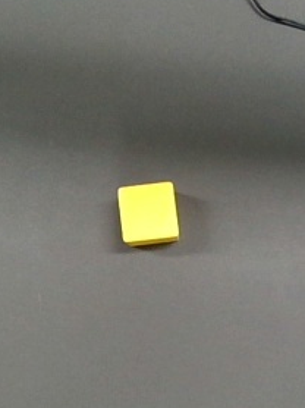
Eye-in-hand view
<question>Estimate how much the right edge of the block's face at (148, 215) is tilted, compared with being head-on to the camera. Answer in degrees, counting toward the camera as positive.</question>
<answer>2</answer>
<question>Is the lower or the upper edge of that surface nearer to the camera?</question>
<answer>Lower</answer>
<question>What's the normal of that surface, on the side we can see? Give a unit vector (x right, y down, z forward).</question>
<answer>[-0.02, -0.18, -0.98]</answer>
